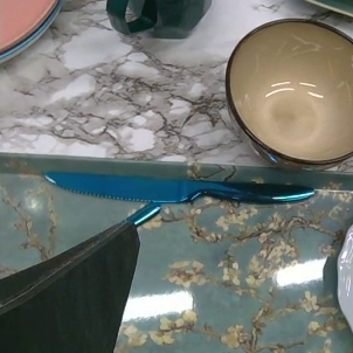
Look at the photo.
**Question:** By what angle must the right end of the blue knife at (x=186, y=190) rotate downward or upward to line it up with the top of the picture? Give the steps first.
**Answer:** Ends: right (x=313, y=195); left (x=44, y=184)
Result: Turn it 2 degrees up.

